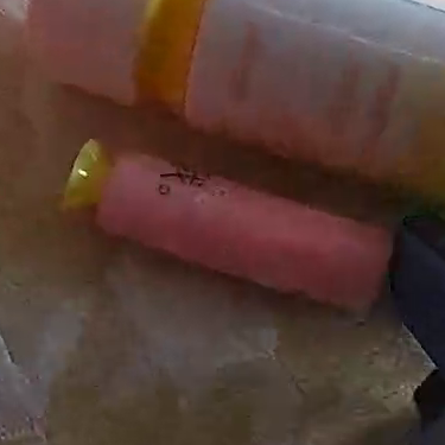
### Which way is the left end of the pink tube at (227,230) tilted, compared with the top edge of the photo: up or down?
up

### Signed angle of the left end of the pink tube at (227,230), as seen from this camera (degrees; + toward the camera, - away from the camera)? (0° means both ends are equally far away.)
-3

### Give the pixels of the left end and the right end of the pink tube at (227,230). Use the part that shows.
(69,175) and (387,279)

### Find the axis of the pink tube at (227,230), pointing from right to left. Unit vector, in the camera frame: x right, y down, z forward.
[-0.95, -0.32, 0.06]

